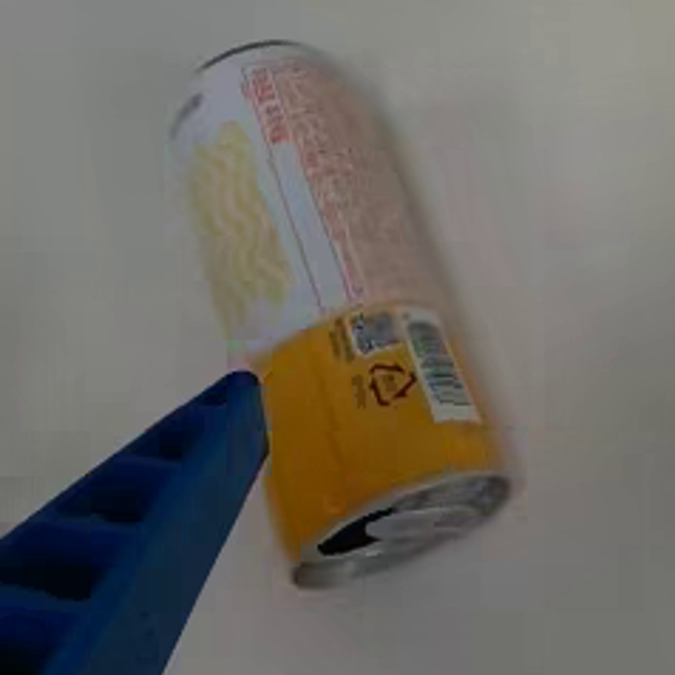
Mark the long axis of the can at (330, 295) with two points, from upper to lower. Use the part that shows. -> (246, 46) and (417, 553)
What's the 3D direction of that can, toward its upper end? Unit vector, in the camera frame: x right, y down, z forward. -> (-0.30, -0.85, 0.44)
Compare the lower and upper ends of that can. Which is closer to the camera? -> lower
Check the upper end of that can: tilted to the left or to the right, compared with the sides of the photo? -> left
